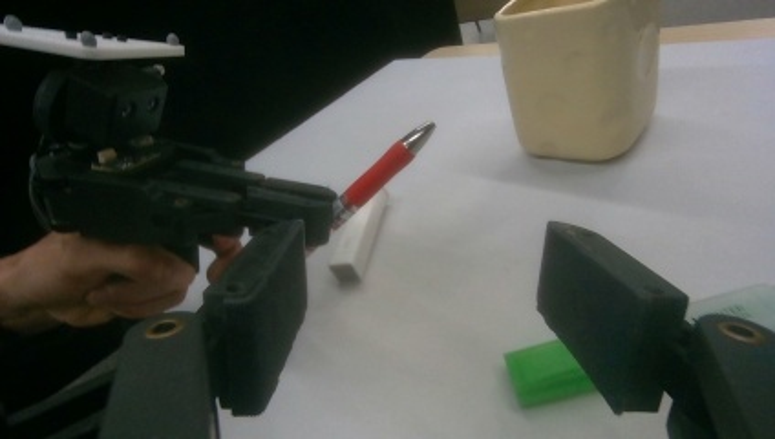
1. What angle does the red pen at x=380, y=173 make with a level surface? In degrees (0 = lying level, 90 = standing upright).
21 degrees.
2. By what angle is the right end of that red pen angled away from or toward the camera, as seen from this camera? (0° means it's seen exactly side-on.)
9 degrees toward.
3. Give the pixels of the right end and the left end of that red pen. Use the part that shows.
x=434, y=123 and x=327, y=223
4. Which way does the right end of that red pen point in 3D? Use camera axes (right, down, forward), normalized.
[0.73, -0.65, -0.21]
